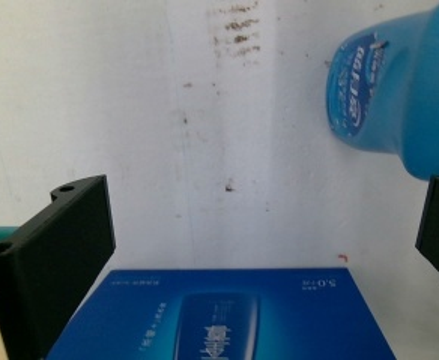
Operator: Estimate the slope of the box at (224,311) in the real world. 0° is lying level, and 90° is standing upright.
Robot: 1°
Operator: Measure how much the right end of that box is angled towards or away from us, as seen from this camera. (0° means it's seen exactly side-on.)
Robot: 7° towards
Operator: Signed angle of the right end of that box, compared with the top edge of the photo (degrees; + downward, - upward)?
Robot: 1
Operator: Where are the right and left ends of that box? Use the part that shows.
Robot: (386,312) and (58,309)
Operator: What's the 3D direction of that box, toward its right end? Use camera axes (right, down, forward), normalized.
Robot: (0.99, -0.02, -0.11)
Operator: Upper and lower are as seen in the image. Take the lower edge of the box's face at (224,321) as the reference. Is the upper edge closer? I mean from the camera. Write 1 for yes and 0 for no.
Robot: 0
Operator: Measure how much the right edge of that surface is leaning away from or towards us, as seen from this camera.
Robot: 4° towards
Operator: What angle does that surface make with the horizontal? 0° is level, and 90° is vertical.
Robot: 90°
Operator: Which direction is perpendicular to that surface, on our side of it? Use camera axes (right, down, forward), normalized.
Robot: (-0.04, -0.97, -0.25)
